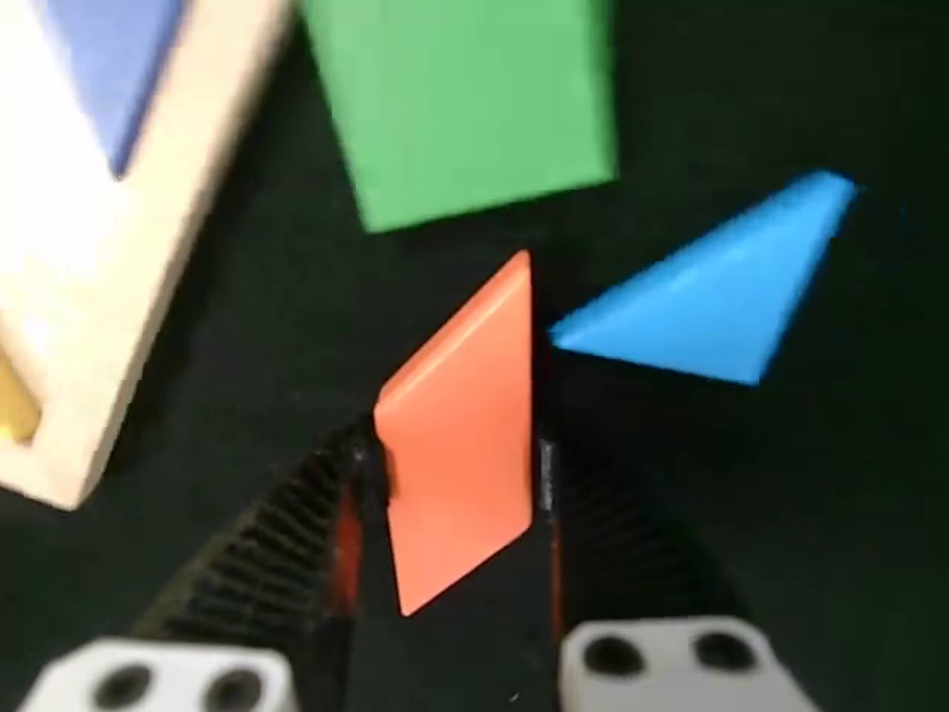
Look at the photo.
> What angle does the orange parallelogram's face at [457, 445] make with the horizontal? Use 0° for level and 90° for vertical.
3°
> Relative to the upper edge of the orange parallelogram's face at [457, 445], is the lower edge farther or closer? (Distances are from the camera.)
farther
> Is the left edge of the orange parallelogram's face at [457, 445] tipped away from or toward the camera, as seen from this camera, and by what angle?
away from the camera by 1°
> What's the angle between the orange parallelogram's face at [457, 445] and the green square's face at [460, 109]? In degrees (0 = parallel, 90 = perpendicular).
2°
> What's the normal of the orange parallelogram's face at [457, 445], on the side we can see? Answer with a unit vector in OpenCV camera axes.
[0.01, 0.48, -0.88]
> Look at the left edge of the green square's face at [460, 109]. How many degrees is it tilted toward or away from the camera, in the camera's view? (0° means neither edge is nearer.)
away from the camera by 1°
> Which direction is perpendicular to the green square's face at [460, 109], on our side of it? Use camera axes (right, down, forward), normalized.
[-0.01, 0.45, -0.89]
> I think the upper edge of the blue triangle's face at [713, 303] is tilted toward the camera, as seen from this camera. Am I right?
yes
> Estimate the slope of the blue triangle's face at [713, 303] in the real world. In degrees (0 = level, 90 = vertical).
1°
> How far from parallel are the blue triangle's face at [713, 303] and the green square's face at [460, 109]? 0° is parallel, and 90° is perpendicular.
0°
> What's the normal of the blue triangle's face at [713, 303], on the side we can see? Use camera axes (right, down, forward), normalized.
[-0.01, 0.45, -0.89]
